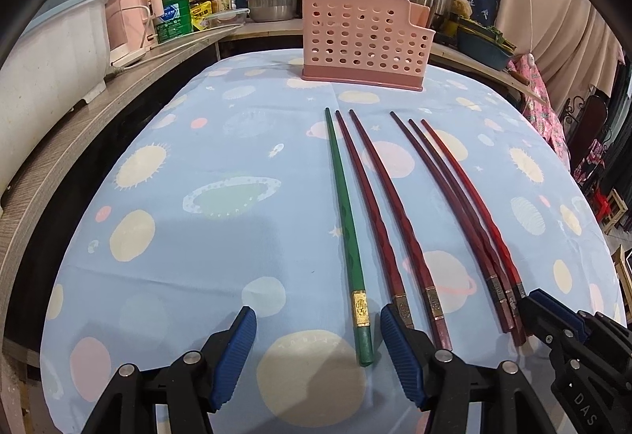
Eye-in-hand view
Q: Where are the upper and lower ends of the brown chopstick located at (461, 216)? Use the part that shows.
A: (390, 112) and (510, 332)
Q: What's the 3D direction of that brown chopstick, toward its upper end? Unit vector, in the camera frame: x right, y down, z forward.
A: x=-0.17, y=-0.78, z=0.60
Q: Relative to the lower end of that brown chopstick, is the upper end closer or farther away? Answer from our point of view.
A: farther away
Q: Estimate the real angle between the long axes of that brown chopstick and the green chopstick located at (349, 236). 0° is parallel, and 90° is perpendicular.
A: 7 degrees
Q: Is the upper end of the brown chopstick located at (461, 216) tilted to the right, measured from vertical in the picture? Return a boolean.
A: false
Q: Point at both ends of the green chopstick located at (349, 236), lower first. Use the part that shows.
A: (366, 366) and (326, 108)
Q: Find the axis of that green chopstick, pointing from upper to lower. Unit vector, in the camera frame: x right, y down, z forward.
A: x=0.06, y=0.79, z=-0.61
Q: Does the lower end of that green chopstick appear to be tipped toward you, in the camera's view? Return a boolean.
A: true
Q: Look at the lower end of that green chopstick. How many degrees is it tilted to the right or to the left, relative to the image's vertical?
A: 9 degrees right
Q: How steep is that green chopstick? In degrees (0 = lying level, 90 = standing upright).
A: 1 degree
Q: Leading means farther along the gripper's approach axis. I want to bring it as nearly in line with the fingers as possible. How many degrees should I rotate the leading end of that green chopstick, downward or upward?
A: turn it 43 degrees down
